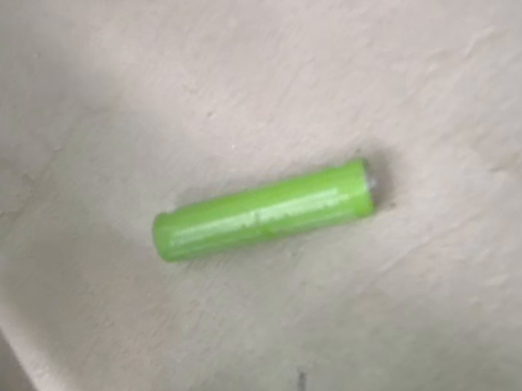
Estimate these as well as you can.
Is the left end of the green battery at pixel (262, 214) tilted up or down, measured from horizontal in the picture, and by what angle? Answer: Down by 15 degrees
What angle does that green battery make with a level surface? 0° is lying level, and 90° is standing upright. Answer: 1 degree
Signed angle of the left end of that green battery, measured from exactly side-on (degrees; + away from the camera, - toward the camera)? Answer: 17
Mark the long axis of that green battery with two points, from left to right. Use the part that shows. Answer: (154, 244) and (377, 183)
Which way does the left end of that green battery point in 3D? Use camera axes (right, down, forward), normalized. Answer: x=-0.93, y=0.25, z=0.28
